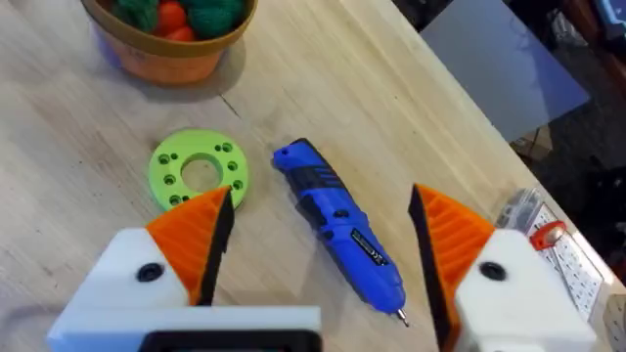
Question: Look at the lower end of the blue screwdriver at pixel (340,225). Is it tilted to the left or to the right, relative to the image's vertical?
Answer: To the right.

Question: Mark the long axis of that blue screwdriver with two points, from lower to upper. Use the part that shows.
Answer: (396,315) and (289,142)

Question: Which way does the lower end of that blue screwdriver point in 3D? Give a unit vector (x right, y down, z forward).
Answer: [0.52, 0.85, -0.07]

